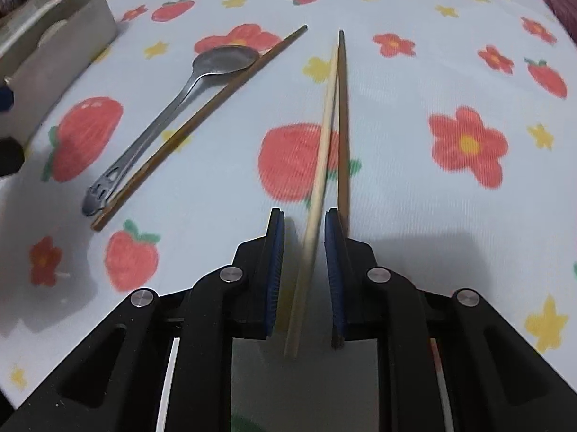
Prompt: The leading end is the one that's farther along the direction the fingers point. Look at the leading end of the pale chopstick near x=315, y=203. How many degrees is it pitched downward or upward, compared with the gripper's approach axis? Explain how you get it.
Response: Ends: upper x=336, y=46; lower x=291, y=358
Axis, lower to upper (right, down, forward): (0.17, -0.92, 0.35)
Fingers: (0.05, -0.47, 0.88)
Result: 41 deg up

